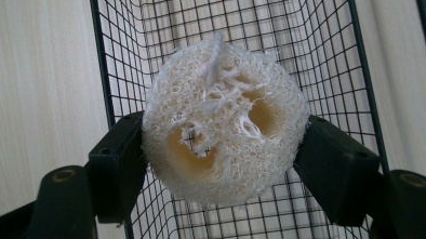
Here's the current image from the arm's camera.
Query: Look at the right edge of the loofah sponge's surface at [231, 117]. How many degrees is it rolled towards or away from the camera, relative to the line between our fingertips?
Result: Away from the camera by 3 deg.
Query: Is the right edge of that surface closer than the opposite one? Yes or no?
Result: No.
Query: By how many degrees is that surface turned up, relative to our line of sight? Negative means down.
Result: -3
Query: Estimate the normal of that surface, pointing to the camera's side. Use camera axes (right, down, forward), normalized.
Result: (0.12, 0.05, -0.99)
